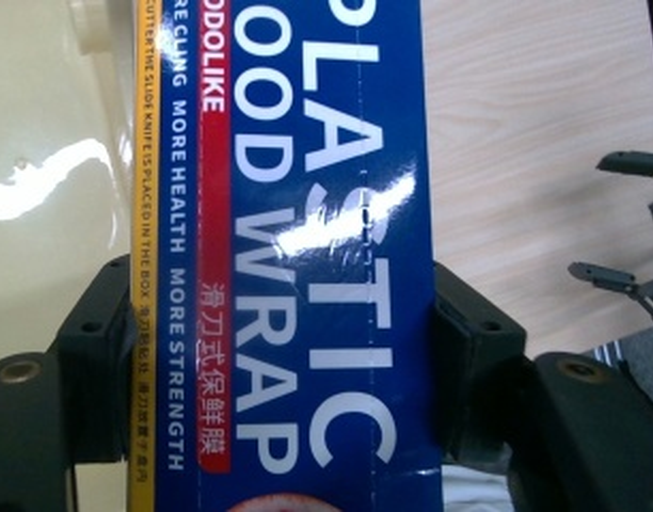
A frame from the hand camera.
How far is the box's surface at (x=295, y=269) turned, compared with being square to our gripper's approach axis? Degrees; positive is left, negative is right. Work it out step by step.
Normal (right, down, forward): (0.28, -0.14, -0.95)
Fingers: (-0.21, -0.30, 0.93)
Result: -4
